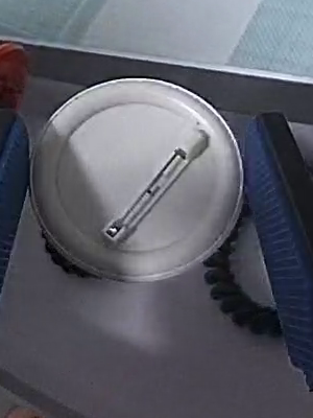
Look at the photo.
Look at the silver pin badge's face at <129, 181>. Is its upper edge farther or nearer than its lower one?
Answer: farther
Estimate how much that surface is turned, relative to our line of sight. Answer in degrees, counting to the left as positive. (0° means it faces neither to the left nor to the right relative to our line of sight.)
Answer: 3
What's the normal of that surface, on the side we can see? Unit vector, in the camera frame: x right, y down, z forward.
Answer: x=-0.01, y=-0.18, z=-0.98
